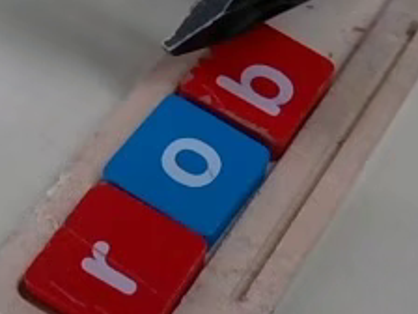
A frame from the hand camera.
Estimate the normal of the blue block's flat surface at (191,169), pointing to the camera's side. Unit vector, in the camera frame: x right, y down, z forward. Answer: x=0.10, y=-0.58, z=-0.81
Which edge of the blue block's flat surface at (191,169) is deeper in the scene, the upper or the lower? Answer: upper
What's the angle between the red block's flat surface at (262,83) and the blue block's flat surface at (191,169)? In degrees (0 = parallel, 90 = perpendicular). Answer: 2 degrees
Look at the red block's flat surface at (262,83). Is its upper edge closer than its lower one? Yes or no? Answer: no
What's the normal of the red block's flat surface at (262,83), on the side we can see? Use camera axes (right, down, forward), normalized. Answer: x=0.09, y=-0.55, z=-0.83
